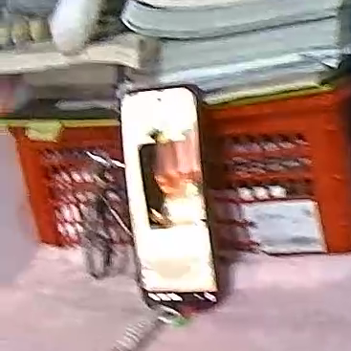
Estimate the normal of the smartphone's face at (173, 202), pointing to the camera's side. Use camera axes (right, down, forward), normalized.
x=-0.50, y=0.13, z=-0.86
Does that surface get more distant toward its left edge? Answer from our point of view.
yes
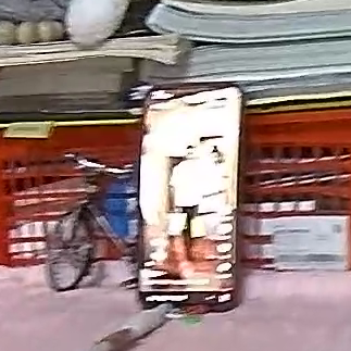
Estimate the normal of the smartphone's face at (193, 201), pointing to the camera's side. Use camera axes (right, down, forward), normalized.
x=-0.33, y=-0.07, z=-0.94
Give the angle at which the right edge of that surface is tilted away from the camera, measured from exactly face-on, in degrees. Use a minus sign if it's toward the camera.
-18
